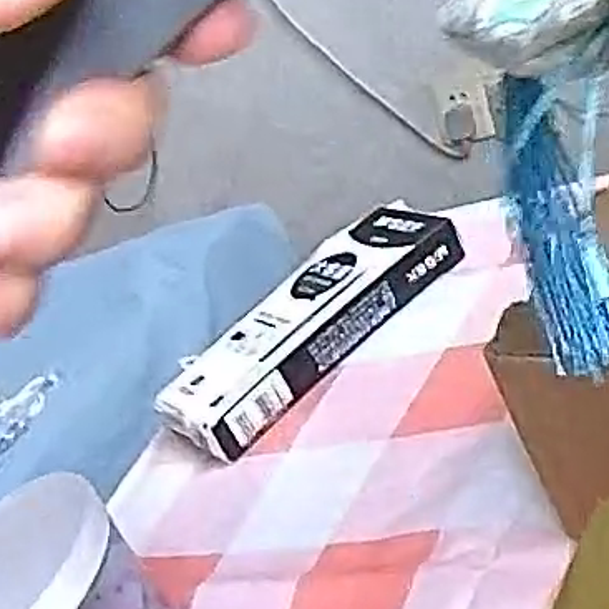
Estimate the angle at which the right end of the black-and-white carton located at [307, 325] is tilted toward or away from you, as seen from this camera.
Away by 23°
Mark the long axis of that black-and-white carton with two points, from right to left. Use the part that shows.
[443, 207] and [179, 450]
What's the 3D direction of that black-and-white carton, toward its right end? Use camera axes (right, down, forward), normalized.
x=0.72, y=-0.58, z=0.38
